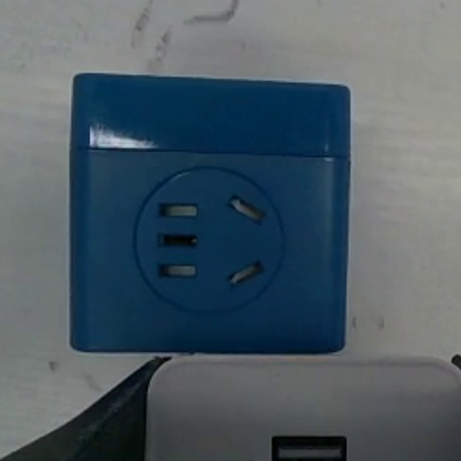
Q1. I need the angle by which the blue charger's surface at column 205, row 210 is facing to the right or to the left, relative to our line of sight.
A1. left by 6°

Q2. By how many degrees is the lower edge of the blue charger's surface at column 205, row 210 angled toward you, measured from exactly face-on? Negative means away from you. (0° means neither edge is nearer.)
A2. 0

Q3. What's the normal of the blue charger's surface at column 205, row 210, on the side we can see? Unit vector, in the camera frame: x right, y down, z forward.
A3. x=-0.06, y=0.03, z=-1.00

